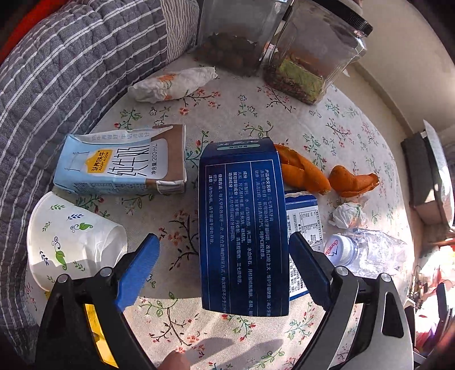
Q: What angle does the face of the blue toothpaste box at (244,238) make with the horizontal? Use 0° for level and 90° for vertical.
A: 21 deg
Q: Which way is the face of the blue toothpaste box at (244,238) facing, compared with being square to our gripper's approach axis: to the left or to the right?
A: to the left
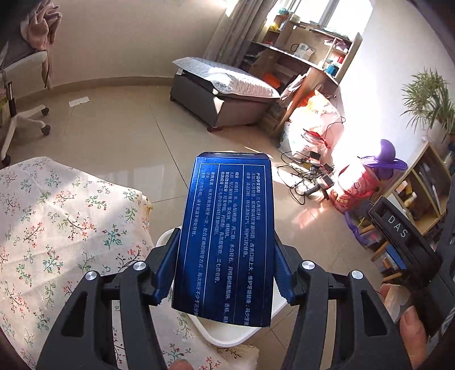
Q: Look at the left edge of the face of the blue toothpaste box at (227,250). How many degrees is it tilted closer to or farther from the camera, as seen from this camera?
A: 6 deg farther from the camera
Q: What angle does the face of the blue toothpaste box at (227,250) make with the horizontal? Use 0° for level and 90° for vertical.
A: 32 deg
